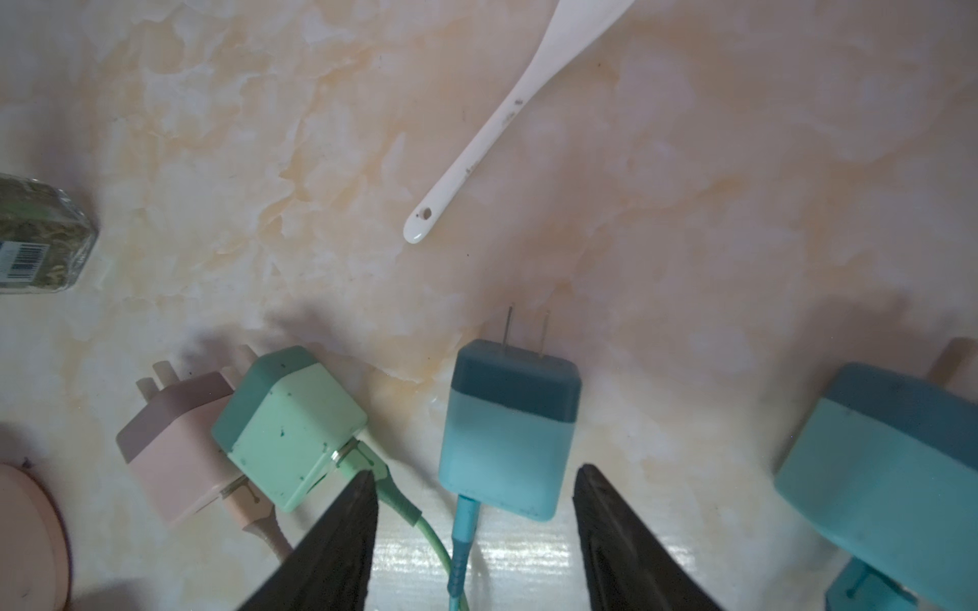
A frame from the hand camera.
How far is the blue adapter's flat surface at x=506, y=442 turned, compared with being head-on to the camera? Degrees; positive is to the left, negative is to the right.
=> 9
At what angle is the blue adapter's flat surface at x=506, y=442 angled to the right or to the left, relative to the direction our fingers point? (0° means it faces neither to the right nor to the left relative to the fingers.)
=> 15 degrees to the left
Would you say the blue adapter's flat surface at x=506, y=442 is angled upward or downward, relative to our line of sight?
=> downward
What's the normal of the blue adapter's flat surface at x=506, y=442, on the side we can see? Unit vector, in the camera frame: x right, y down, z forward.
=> x=-0.19, y=0.08, z=-0.98
